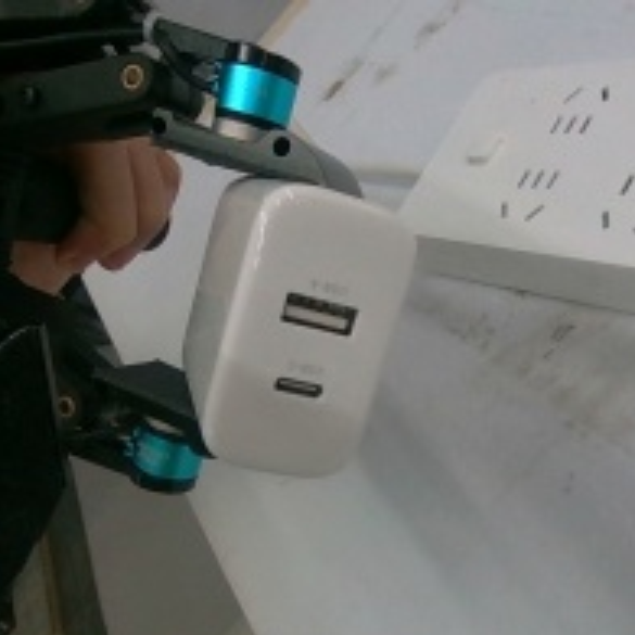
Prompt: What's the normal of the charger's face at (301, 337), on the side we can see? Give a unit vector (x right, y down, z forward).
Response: x=0.13, y=0.18, z=-0.97

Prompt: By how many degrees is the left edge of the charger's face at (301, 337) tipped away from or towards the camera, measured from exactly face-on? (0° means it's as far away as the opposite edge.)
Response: 6° towards

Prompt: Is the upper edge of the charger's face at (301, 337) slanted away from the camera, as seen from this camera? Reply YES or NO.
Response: NO

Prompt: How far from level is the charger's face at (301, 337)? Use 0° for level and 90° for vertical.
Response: 67°

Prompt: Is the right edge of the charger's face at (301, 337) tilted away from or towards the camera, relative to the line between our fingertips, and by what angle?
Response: 7° away

